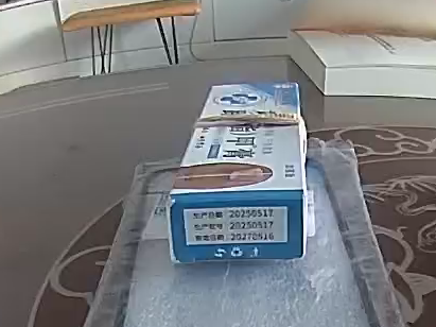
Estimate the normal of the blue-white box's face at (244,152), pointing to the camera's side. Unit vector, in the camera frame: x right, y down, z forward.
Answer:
[-0.07, -0.93, -0.36]
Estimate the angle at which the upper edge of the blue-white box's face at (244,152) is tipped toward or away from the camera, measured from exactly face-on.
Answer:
70 degrees away
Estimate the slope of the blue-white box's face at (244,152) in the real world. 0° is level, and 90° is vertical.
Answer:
1 degree
